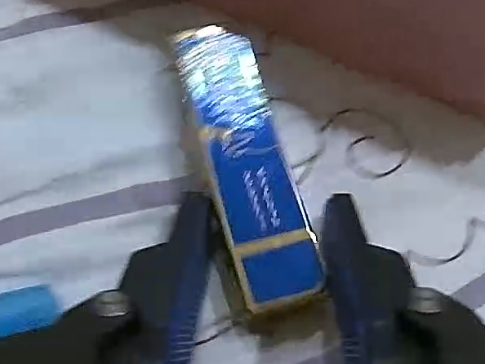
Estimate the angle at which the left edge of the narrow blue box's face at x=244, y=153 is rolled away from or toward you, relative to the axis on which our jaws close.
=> 0°
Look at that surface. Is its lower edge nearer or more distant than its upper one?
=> nearer
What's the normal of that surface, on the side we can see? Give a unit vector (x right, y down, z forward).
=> x=-0.03, y=-0.27, z=-0.96
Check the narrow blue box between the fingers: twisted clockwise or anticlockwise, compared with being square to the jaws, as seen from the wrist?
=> anticlockwise
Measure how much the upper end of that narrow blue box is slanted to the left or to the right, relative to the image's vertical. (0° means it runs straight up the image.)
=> left by 16°
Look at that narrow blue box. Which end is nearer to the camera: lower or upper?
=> lower
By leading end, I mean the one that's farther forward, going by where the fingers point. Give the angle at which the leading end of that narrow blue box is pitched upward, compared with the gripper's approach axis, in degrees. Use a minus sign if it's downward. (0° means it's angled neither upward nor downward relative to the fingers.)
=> 49
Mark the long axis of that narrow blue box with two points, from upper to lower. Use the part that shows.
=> x=206, y=26 and x=286, y=307
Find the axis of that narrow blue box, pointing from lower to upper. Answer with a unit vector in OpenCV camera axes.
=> x=-0.26, y=-0.93, z=0.26
